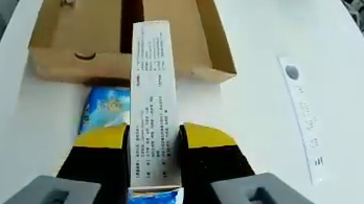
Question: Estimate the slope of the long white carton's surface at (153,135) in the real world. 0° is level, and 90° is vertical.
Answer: 9 degrees

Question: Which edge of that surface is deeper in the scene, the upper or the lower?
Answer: Upper

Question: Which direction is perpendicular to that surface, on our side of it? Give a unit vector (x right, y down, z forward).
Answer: x=0.15, y=-0.46, z=-0.87

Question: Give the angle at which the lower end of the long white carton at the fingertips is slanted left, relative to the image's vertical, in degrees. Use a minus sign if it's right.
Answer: -1

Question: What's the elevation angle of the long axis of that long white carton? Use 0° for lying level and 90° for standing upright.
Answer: 4 degrees

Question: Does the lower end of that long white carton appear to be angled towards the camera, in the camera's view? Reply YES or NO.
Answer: YES

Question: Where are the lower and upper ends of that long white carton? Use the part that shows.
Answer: (154,190) and (152,21)

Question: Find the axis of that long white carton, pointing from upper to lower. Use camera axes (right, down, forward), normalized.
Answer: x=0.09, y=0.90, z=-0.43

